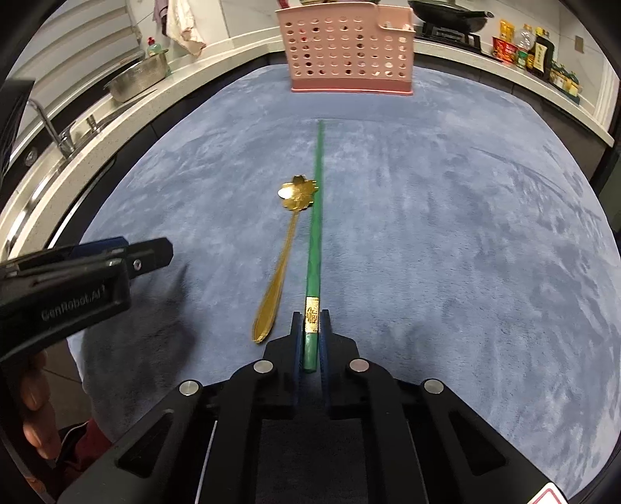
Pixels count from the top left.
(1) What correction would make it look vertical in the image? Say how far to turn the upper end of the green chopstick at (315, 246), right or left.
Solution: turn it left by 3°
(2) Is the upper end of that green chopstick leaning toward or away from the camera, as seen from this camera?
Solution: away from the camera
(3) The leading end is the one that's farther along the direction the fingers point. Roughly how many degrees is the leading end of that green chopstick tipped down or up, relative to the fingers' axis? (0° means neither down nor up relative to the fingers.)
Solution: up by 44°
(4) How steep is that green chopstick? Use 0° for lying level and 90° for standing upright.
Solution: 1°
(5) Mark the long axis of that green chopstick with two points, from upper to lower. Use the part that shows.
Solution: (320, 120) and (309, 372)
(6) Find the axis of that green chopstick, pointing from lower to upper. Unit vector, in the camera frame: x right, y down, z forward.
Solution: x=0.05, y=-0.83, z=0.55
